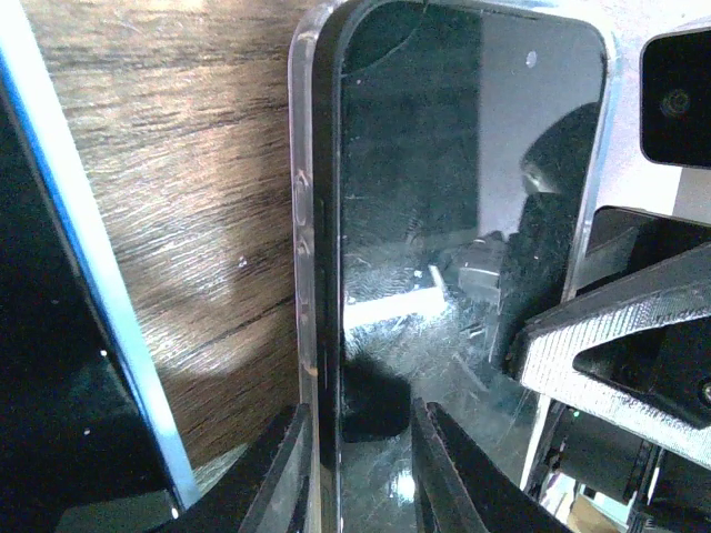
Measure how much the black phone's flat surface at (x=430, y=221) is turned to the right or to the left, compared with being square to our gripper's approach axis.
32° right
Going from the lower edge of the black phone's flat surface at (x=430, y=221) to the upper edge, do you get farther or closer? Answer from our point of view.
Closer
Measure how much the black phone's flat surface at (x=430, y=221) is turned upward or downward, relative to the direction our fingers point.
3° up
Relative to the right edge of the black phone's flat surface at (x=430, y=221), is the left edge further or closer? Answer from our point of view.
Closer
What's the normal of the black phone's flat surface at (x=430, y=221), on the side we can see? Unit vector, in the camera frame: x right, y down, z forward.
(0.52, 0.30, -0.80)
